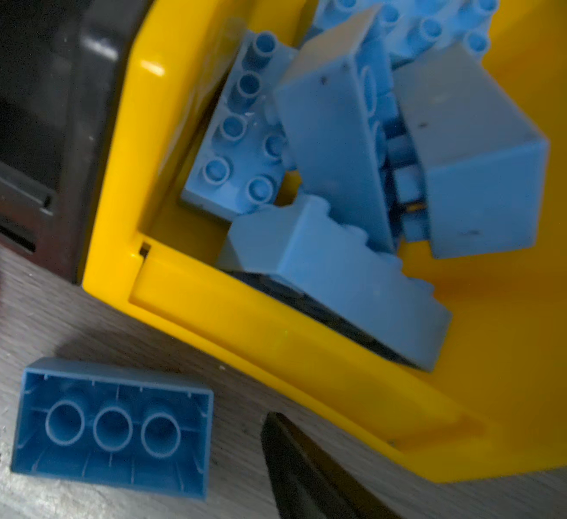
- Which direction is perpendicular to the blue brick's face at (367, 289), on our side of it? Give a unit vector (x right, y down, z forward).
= [0.62, 0.06, -0.78]
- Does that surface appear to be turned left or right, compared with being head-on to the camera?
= right
